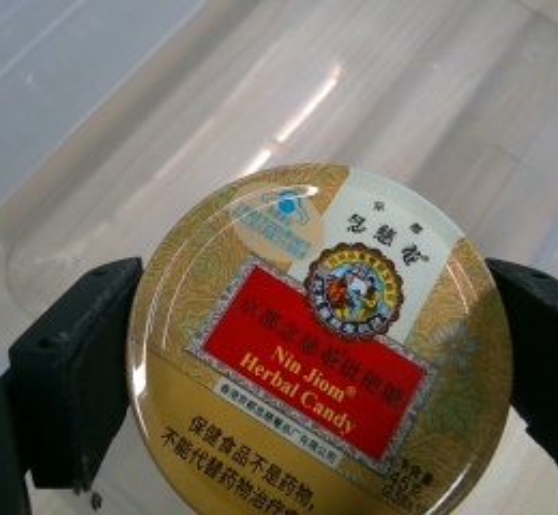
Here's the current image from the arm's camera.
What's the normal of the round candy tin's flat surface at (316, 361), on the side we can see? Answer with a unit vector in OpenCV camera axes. x=0.03, y=-0.15, z=-0.99
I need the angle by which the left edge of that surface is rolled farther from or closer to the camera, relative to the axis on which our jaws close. closer by 1°
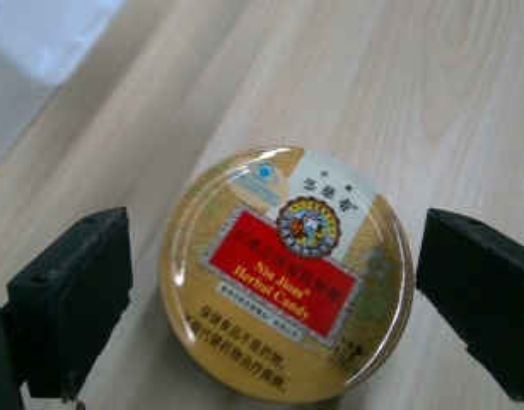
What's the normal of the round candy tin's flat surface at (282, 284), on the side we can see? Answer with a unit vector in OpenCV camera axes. x=0.12, y=-0.34, z=-0.93
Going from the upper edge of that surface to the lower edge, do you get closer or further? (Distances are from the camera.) closer
